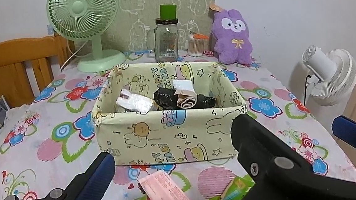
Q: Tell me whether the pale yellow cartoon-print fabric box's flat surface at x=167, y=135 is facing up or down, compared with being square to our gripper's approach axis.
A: down
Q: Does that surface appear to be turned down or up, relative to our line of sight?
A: down
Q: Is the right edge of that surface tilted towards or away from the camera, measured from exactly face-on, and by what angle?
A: away by 7°
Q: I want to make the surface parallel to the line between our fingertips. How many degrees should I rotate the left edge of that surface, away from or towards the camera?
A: turn it away from the camera by 10°
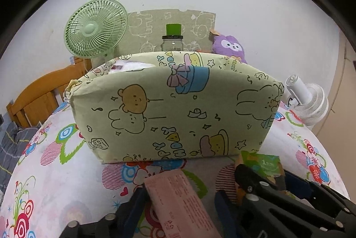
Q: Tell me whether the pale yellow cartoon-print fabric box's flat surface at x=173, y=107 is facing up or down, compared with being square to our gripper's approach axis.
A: down
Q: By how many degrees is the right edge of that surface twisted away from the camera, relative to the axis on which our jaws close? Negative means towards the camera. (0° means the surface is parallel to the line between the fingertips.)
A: 7
